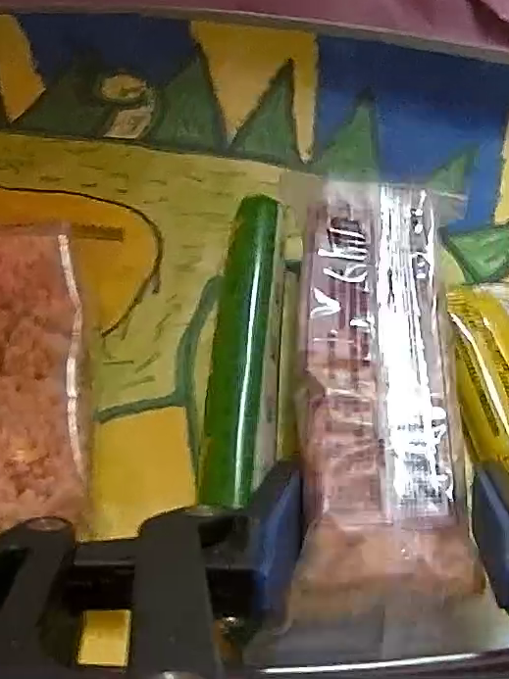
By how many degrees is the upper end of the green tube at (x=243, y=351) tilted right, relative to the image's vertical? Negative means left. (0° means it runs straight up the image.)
5

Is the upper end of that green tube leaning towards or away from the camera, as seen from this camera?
Away

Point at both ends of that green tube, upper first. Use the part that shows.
(x=259, y=195) and (x=232, y=508)

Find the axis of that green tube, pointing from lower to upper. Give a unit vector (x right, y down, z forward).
(0.06, -0.78, 0.62)

